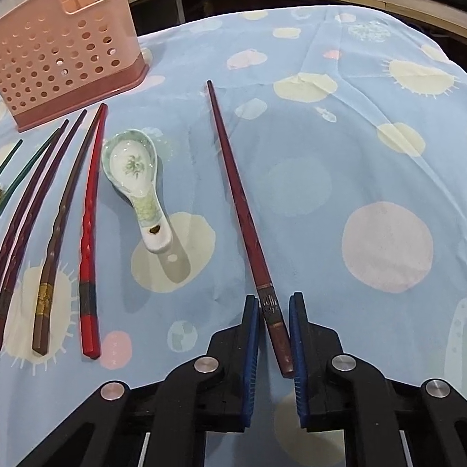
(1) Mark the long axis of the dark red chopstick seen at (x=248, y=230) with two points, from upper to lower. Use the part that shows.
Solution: (x=208, y=80) and (x=292, y=378)
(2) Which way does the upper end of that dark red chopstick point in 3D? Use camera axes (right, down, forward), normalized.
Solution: [-0.19, -0.78, 0.60]
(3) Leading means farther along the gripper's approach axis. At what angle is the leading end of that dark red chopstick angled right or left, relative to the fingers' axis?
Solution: Left by 20°
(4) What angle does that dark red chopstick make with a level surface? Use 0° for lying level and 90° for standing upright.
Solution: 1°
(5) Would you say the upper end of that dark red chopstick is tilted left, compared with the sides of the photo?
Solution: Yes
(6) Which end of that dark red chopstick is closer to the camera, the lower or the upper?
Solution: The lower end
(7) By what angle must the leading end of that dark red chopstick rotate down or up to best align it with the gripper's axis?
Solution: Turn it down by 38°
